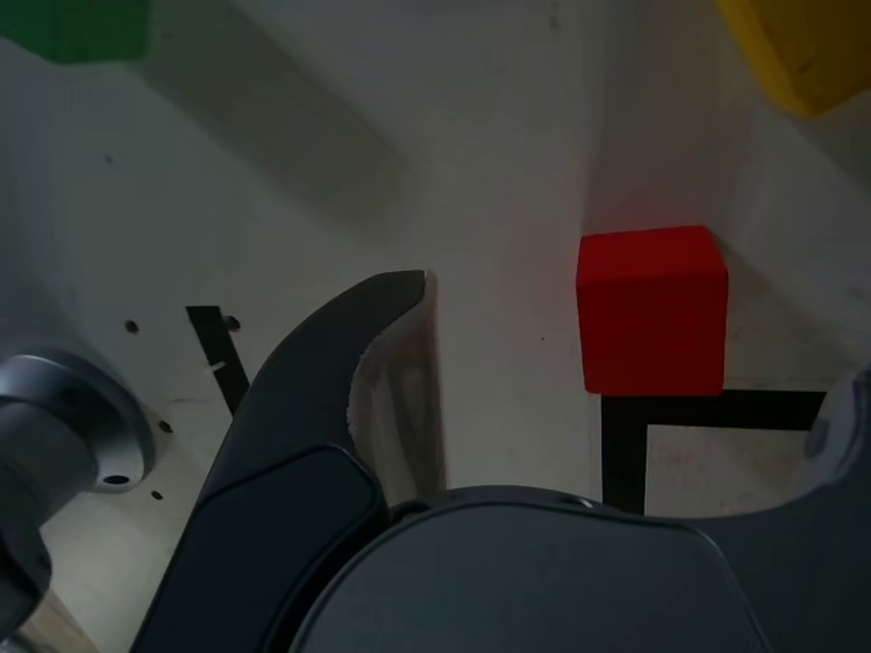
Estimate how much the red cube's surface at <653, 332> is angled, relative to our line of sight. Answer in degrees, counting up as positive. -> -26
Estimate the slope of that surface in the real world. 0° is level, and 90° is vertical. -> 3 degrees
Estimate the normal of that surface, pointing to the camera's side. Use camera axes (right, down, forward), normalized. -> [-0.28, 0.44, -0.86]
